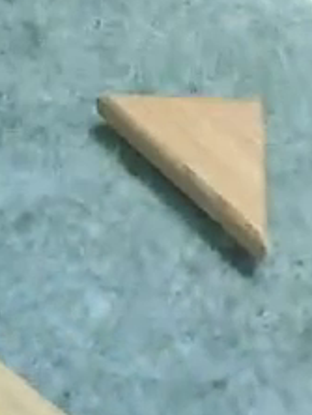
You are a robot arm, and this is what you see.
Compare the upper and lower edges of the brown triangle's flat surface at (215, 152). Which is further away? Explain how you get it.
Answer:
Normal (right, down, forward): x=0.06, y=-0.45, z=-0.89
Result: the upper edge
